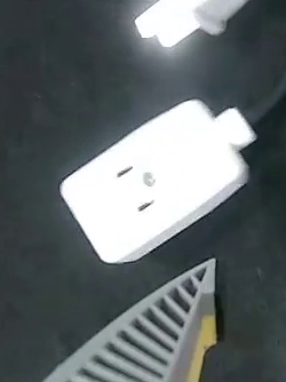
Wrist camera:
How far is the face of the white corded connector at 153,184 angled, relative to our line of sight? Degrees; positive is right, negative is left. -16
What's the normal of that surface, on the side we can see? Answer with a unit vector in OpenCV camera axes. x=-0.29, y=-0.09, z=-0.95
